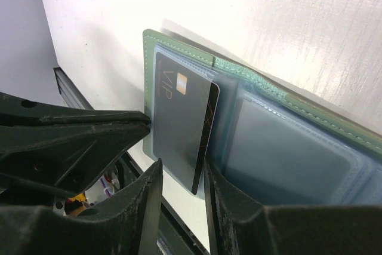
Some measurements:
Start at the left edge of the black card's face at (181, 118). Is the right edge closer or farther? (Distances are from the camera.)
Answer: Closer.
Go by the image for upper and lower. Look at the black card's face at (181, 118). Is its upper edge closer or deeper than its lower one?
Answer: Closer.
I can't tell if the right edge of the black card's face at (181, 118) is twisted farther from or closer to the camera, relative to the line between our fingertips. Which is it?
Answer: Closer.
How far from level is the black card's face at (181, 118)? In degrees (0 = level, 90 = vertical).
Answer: 2 degrees.
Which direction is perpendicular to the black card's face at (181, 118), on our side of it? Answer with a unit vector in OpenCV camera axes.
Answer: [-0.77, 0.29, -0.56]
